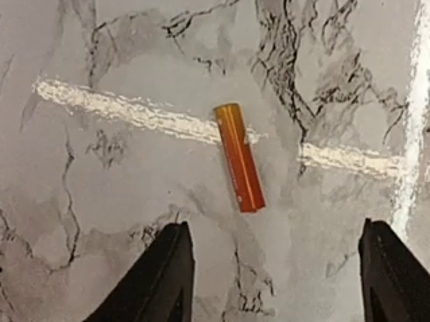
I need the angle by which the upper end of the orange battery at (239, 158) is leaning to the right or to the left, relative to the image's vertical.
16° left

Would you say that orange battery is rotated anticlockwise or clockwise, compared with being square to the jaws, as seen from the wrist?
Anticlockwise

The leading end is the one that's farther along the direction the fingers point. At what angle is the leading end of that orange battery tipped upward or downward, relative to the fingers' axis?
48° up

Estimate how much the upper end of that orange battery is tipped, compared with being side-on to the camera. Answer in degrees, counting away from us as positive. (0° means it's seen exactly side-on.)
1

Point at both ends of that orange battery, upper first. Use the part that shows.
(225, 104) and (254, 211)

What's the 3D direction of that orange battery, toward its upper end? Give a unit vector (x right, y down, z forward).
(-0.25, -0.97, 0.02)

